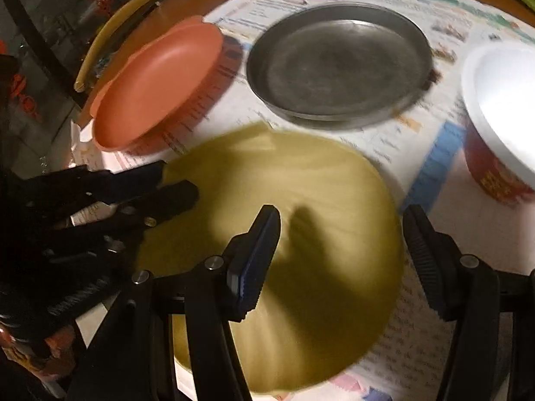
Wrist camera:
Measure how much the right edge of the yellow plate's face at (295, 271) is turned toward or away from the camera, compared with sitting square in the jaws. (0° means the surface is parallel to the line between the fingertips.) toward by 5 deg
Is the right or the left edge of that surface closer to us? right
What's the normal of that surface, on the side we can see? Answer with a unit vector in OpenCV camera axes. (-0.33, -0.31, -0.89)
